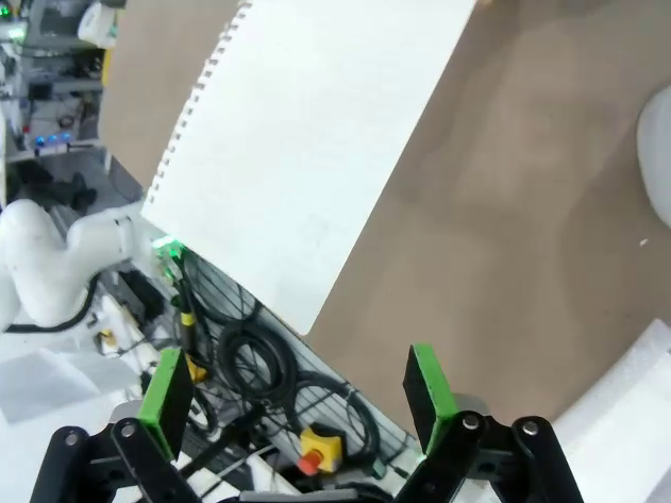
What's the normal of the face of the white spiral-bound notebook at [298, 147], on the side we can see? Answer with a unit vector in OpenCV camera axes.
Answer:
[-0.32, 0.00, -0.95]
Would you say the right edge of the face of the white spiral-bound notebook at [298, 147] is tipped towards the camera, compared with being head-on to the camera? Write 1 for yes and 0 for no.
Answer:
1
